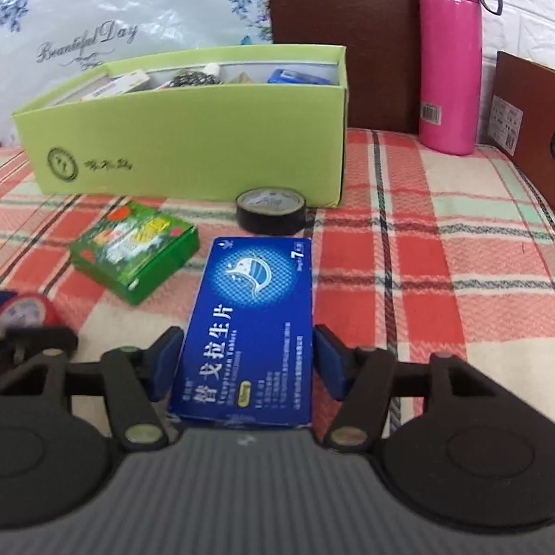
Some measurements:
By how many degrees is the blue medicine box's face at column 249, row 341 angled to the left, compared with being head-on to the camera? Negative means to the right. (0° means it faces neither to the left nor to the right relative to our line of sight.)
4
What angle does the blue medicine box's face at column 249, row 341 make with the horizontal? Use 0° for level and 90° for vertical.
1°
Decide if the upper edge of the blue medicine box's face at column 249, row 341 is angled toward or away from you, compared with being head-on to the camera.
away
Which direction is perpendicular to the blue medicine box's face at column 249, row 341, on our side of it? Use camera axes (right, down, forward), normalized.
(0.00, -0.68, -0.73)
